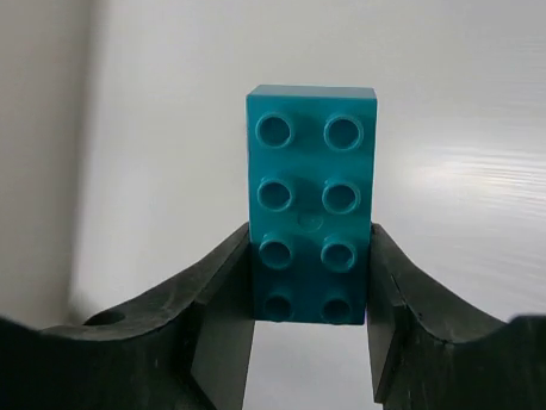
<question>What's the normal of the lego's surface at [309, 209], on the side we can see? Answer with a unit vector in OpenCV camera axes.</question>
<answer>[-0.17, 0.33, -0.93]</answer>
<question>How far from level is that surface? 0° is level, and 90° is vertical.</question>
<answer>40 degrees.</answer>
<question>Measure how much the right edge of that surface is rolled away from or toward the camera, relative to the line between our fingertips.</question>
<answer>Toward the camera by 3 degrees.</answer>
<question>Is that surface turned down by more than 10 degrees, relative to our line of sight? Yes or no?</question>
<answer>Yes.</answer>
